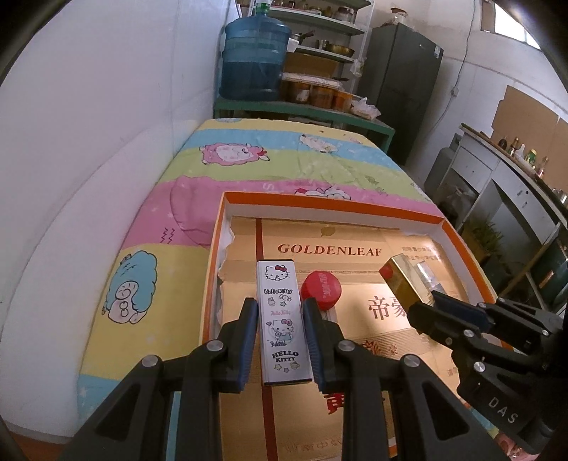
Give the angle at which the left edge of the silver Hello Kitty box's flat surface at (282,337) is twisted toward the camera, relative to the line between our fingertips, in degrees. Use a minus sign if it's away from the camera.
7
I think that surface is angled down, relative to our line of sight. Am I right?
nope
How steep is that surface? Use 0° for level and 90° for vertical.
5°
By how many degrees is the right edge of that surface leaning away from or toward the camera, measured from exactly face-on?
away from the camera by 8°
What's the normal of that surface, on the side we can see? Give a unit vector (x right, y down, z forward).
[0.14, -0.68, -0.72]
